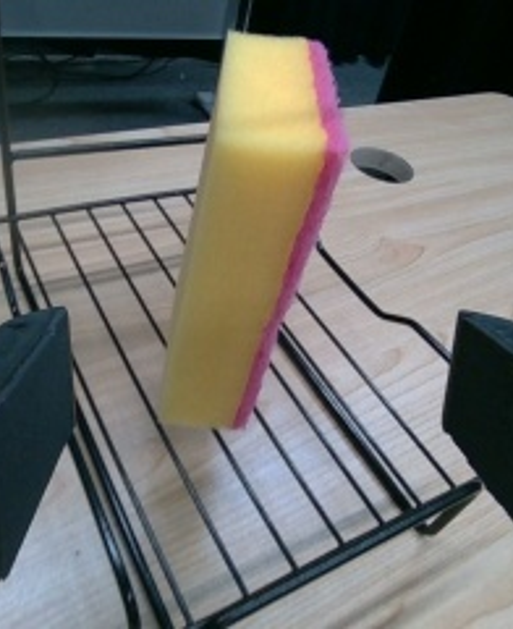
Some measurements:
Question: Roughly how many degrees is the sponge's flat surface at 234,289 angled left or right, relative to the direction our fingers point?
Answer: 8 degrees left

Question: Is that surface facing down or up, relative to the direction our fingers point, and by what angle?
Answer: 26 degrees down

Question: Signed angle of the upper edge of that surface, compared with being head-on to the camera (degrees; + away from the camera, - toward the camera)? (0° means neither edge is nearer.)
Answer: -41

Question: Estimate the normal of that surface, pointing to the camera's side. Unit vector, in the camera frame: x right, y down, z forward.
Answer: (-0.06, 0.68, -0.73)

